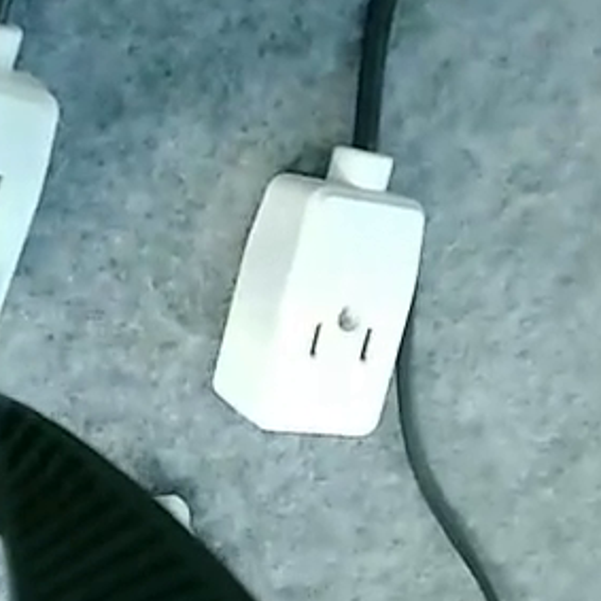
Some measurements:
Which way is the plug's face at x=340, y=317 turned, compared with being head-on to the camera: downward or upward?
Downward.
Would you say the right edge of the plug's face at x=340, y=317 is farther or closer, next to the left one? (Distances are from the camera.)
Farther.
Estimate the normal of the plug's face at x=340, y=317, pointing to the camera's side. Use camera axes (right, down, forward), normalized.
(0.48, 0.34, -0.81)
